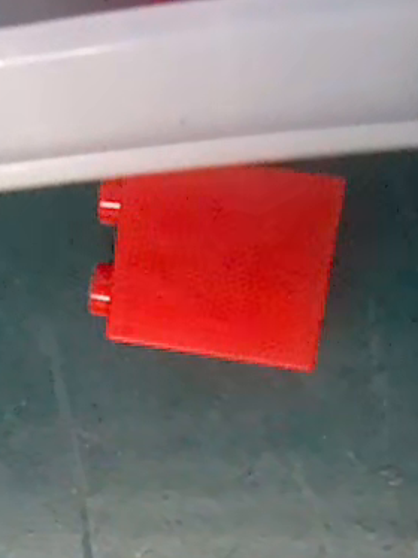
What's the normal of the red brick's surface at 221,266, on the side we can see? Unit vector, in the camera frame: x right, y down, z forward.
(-0.09, 0.05, -0.99)
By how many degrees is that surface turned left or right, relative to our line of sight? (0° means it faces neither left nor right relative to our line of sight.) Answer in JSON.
{"direction": "left", "degrees": 4}
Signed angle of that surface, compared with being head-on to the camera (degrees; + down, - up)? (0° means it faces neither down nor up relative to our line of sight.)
2
